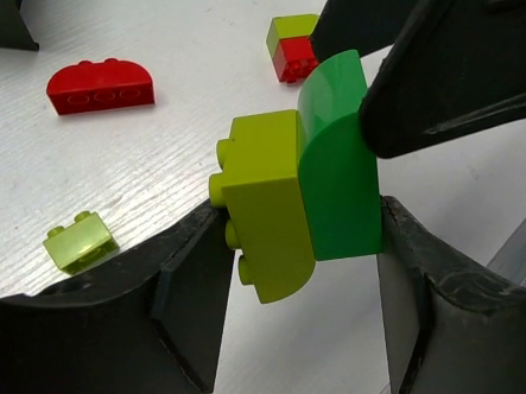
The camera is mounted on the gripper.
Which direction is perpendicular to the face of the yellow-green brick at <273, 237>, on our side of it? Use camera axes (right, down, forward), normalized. x=-0.04, y=0.66, z=-0.75
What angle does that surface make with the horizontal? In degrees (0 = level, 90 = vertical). 58 deg
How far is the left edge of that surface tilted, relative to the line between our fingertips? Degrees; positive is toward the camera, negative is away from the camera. 4
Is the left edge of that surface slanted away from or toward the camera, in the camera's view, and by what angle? away by 2 deg
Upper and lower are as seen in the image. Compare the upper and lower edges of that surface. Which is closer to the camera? upper
